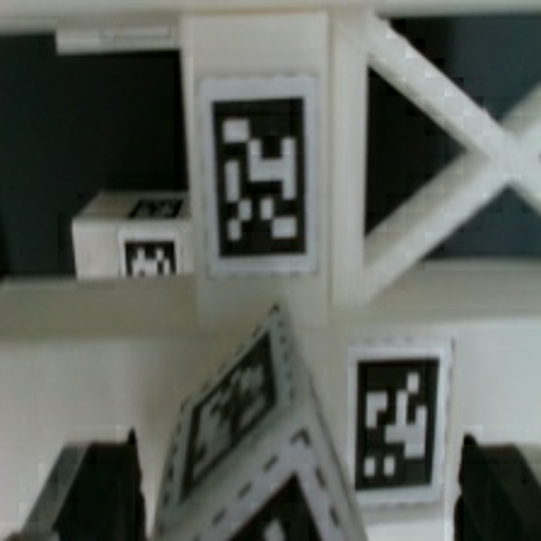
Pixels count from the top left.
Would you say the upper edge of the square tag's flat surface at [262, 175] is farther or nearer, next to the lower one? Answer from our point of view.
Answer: nearer
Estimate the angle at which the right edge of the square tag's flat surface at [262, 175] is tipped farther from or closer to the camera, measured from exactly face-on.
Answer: 0°
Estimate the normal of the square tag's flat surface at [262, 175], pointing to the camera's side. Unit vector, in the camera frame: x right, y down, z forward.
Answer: [0.03, 0.29, -0.96]
